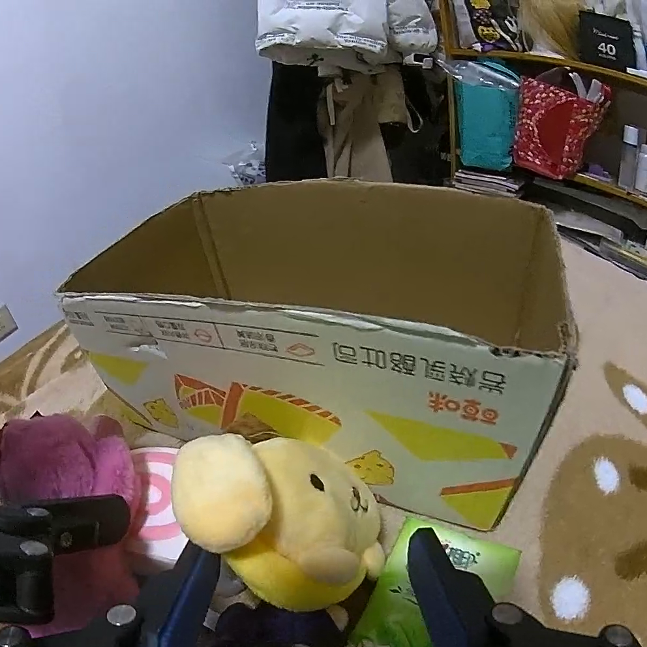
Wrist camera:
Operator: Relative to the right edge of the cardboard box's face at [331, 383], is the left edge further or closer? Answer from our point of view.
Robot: Further
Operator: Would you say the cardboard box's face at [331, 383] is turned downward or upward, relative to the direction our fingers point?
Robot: Down
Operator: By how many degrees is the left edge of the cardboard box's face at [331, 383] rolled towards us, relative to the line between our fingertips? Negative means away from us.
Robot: -23
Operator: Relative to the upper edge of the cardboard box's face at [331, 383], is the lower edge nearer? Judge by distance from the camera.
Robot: Nope
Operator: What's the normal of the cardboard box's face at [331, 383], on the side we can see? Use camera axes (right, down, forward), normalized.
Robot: [-0.38, 0.59, -0.72]
